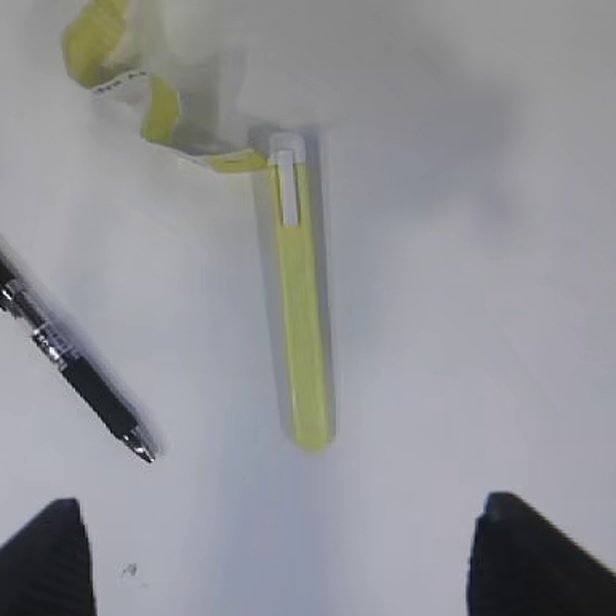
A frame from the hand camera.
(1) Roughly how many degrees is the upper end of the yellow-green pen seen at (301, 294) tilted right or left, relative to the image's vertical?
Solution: left by 5 deg
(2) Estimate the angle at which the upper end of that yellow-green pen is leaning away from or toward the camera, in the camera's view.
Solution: toward the camera by 4 deg
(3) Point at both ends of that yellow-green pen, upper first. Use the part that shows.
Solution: (287, 132) and (314, 450)
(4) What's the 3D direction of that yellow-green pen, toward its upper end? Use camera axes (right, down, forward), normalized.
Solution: x=-0.08, y=-0.99, z=-0.08
